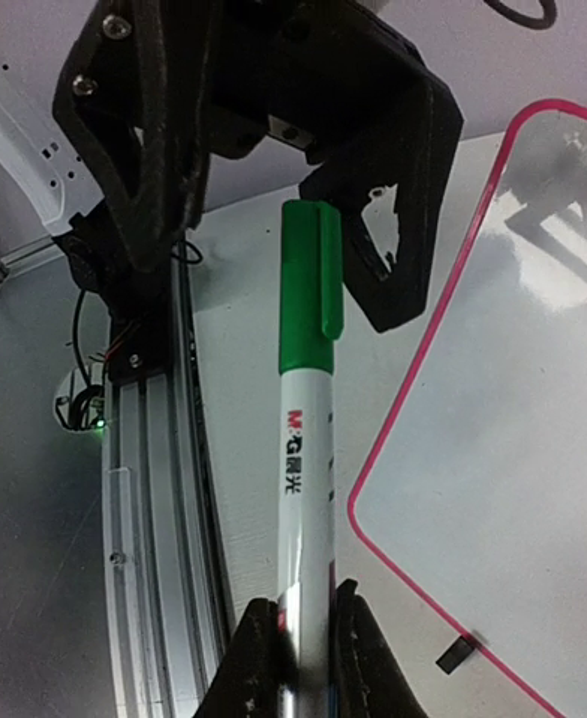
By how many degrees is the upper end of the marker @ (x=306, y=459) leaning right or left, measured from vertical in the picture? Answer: 1° right
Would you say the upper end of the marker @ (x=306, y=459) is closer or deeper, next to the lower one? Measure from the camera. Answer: Deeper
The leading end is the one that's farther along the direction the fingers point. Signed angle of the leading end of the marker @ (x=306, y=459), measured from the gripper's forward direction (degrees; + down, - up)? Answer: -42
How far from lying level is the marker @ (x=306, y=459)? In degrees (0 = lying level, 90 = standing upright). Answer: 14°
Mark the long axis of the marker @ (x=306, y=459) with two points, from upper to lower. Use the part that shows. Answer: (x=310, y=201) and (x=301, y=717)
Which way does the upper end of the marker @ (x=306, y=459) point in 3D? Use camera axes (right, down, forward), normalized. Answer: [0.03, -0.93, 0.37]
